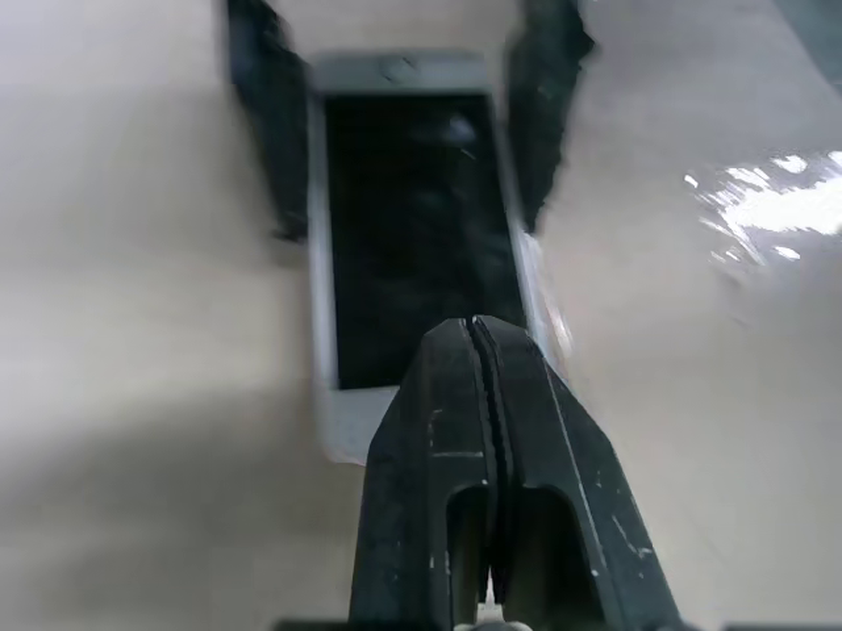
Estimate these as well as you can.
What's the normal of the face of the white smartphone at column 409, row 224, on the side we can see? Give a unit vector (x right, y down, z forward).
[0.09, -0.36, -0.93]
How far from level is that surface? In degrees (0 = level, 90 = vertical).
8°
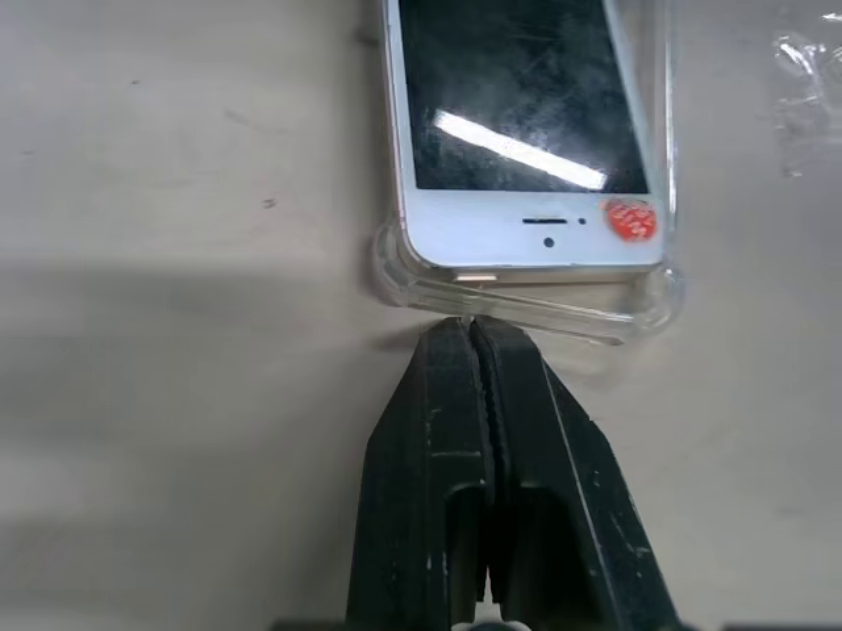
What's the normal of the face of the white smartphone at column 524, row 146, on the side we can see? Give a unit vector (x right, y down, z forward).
[0.22, -0.30, -0.93]
